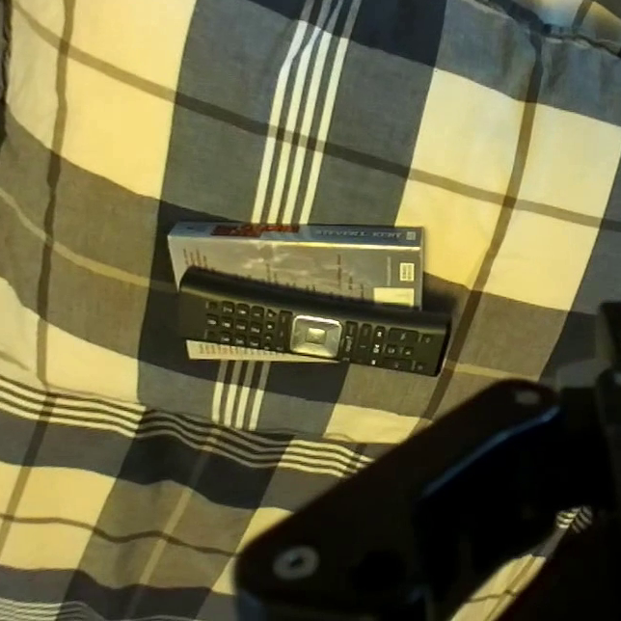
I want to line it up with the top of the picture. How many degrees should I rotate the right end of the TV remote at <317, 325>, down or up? Turn it up by 10 degrees
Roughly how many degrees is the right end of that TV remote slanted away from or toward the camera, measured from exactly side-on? Toward the camera by 4 degrees
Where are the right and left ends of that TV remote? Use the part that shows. <445, 346> and <175, 301>
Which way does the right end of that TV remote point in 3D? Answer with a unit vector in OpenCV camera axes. [0.98, 0.18, -0.07]
